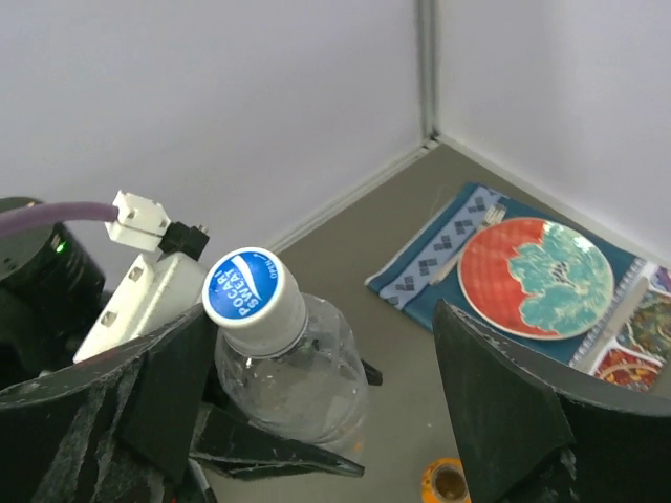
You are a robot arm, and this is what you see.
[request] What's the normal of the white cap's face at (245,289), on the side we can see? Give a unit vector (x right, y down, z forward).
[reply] x=-0.16, y=-0.52, z=-0.84
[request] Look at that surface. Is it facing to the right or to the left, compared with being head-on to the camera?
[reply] Left
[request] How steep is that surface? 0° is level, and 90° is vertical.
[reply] 7 degrees
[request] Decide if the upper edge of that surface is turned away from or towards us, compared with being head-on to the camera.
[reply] Away
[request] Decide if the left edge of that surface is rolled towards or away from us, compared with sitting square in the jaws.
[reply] Away
